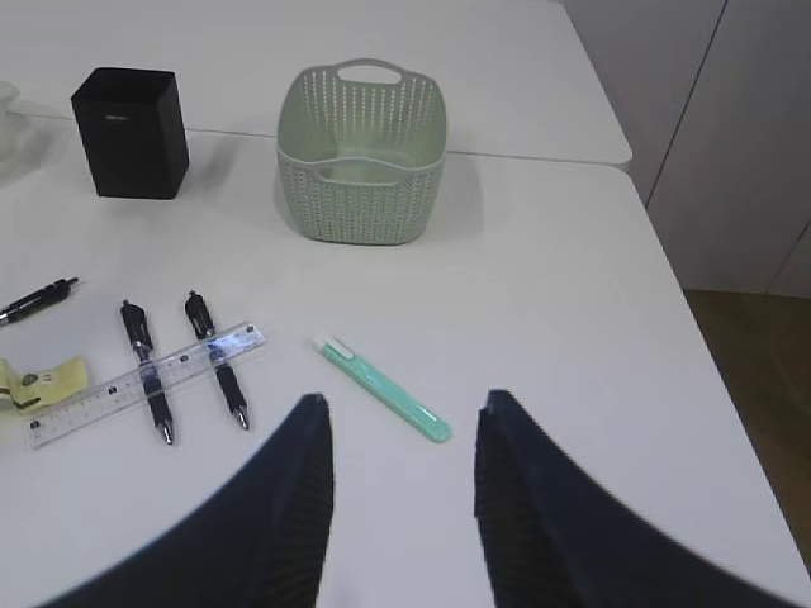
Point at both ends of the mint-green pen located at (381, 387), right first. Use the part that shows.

(448, 440) and (317, 335)

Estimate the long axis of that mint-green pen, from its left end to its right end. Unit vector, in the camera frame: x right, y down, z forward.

(0.74, 0.52, -0.41)

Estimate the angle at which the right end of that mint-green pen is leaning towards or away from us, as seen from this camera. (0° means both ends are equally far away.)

towards by 22 deg

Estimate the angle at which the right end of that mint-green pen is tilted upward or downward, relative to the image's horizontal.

down by 39 deg

